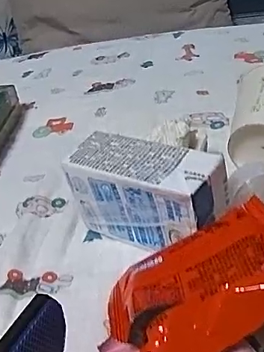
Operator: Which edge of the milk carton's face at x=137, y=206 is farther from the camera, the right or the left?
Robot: the left edge
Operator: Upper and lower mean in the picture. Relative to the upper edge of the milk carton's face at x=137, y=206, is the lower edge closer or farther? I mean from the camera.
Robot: farther
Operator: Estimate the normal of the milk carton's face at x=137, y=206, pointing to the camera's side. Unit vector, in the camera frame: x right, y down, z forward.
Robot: x=-0.57, y=0.57, z=-0.60
